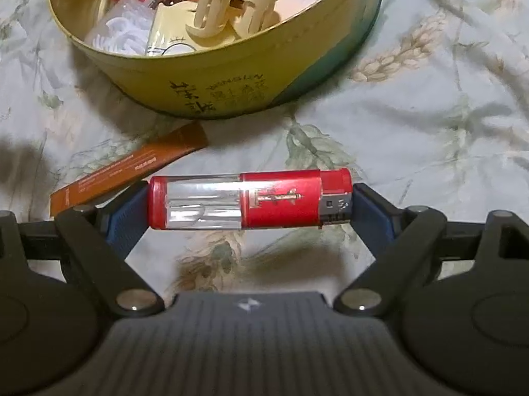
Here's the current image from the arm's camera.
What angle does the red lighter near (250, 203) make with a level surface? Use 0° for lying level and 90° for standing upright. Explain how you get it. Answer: Ends: right (352, 196); left (147, 205)
Axis, left to right (right, down, forward): x=1.00, y=-0.05, z=0.03
Up: x=-0.15, y=-0.19, z=-0.97
Result: 9 degrees
